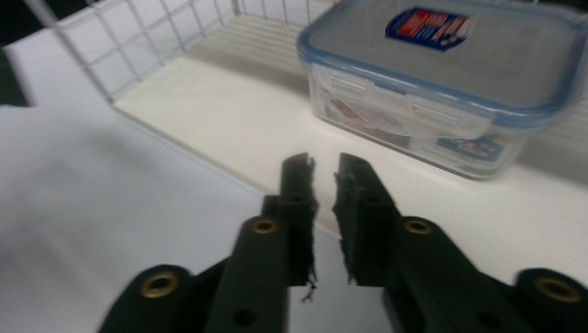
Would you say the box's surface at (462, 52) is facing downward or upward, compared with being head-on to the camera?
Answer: upward
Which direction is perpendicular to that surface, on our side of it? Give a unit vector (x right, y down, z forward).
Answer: (-0.13, -0.60, -0.79)
